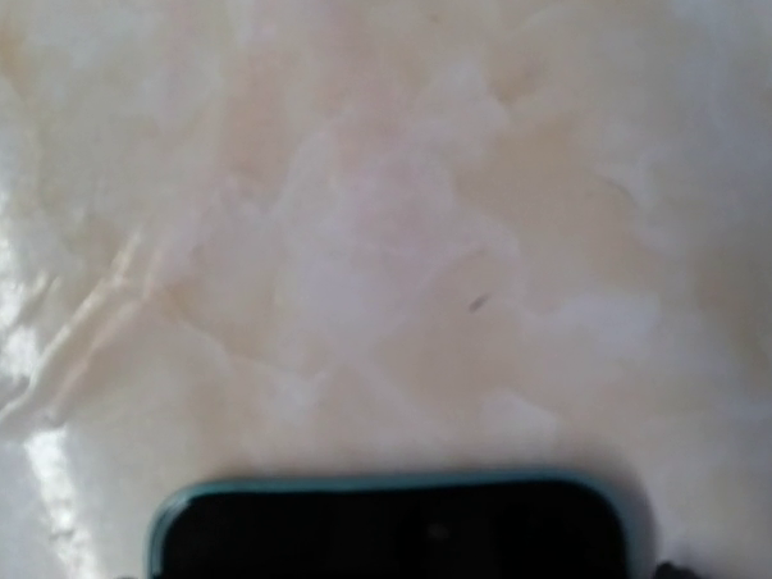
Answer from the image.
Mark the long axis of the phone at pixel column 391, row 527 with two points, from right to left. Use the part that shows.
column 632, row 513 and column 150, row 524

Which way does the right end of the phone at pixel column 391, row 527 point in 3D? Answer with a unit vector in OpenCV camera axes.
x=1.00, y=-0.03, z=-0.03

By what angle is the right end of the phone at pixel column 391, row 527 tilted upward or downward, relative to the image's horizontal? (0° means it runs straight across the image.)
up by 1°

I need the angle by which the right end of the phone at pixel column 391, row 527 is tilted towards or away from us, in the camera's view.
towards by 2°

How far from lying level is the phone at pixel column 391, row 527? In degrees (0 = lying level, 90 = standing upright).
1°

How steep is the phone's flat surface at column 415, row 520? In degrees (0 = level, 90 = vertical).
7°

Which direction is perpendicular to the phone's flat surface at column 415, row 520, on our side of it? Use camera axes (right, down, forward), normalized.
x=-0.04, y=-0.26, z=-0.96

